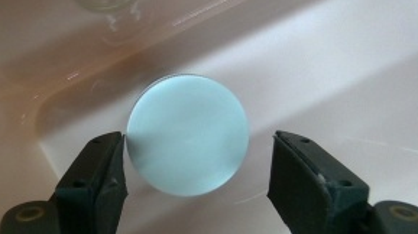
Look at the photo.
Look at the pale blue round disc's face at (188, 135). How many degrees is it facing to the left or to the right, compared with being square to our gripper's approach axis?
5° left.
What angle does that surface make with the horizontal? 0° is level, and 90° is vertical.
11°.
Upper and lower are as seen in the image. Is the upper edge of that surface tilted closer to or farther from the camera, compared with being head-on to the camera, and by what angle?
4° closer.
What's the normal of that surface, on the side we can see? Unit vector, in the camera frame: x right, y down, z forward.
[0.05, 0.01, -1.00]
